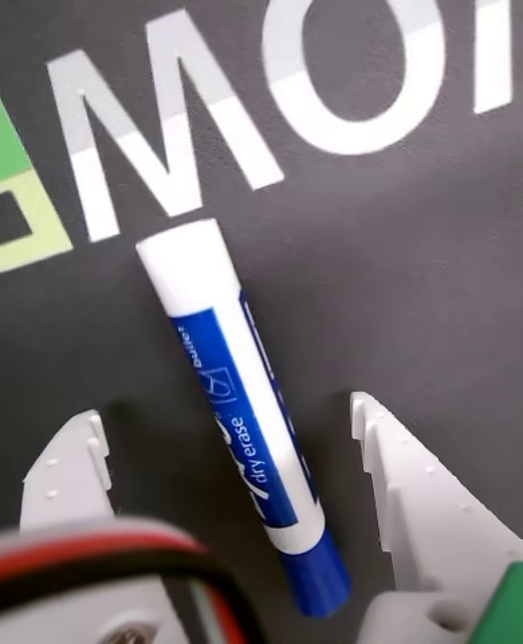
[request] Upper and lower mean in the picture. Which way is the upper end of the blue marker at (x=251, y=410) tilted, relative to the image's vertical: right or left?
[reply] left
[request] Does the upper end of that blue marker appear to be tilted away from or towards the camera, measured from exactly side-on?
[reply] towards the camera
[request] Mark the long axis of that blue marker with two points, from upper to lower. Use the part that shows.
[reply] (x=176, y=228) and (x=333, y=612)
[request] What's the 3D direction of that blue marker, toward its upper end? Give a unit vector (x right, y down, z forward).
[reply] [-0.33, -0.89, -0.30]
